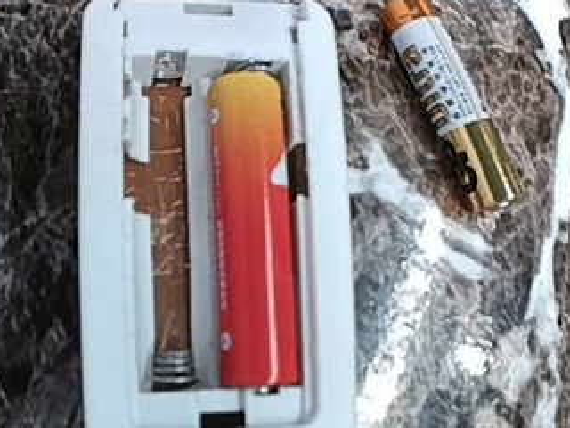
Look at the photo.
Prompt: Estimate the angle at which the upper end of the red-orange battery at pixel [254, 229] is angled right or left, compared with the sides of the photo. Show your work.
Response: Ends: upper [242, 70]; lower [264, 388]
Result: left by 4 degrees

